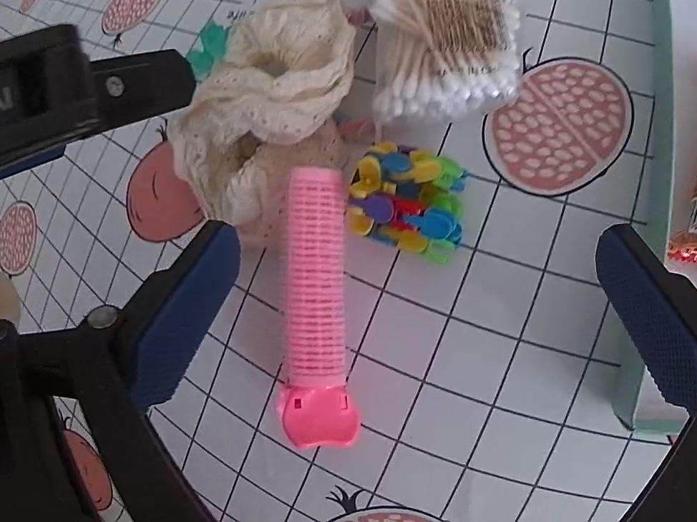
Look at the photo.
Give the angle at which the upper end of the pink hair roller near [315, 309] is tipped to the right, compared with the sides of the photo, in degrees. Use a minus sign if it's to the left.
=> 0
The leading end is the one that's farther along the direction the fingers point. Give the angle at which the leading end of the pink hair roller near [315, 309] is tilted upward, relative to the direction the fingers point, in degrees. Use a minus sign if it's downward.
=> 56
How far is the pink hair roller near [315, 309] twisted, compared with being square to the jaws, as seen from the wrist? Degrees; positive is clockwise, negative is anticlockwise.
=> 0
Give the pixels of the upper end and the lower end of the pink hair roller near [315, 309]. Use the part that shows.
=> [318, 167] and [320, 449]
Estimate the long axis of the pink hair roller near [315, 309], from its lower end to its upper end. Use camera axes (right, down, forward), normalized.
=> (0.02, -1.00, -0.04)
